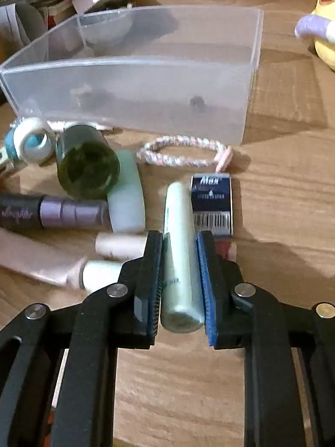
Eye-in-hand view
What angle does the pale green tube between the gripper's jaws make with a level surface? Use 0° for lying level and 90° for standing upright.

22°

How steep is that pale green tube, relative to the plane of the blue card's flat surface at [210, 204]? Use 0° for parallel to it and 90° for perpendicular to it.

24°

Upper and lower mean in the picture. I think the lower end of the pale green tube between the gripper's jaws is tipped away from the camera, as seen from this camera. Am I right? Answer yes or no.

no

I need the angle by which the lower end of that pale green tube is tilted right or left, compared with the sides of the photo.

right by 3°

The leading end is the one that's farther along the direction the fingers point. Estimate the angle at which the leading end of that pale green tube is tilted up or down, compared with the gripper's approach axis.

up by 12°

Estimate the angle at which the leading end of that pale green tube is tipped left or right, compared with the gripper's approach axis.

left by 1°

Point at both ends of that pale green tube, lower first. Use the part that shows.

[185, 333] and [177, 181]

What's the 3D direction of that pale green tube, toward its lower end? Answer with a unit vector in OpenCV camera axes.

[-0.01, 0.60, -0.80]

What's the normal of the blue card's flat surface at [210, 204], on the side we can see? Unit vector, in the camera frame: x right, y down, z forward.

[-0.12, -0.48, -0.87]

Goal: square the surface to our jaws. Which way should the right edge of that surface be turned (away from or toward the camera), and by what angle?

turn it away from the camera by 5°

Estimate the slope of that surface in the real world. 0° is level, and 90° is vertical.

2°

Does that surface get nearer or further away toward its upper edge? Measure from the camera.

further away

